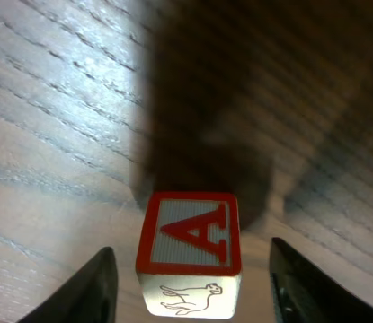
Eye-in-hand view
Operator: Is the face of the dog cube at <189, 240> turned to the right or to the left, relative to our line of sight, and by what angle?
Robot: Left by 1 degree
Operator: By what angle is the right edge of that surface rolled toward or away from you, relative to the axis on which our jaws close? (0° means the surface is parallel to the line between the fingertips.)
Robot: Toward by 2 degrees
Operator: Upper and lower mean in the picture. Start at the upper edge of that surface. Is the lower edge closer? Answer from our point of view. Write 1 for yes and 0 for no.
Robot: 1
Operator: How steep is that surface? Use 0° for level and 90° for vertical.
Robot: 86 degrees
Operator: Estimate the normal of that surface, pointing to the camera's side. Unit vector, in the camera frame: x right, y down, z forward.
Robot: x=-0.03, y=-0.69, z=-0.72
